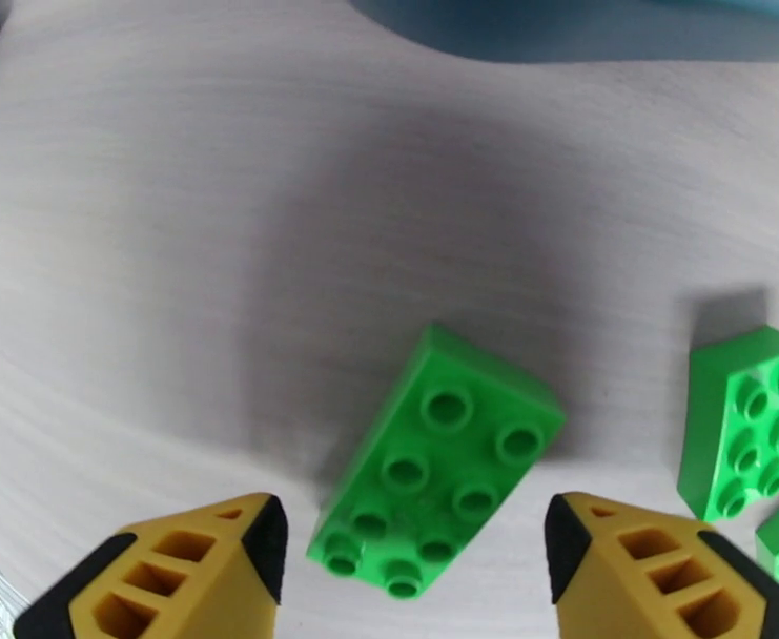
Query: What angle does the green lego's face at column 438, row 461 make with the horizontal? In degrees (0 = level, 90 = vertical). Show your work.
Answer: Normal (right, down, forward): x=-0.10, y=0.22, z=-0.97
Up: x=-0.06, y=0.25, z=-0.97
Result: 3 deg
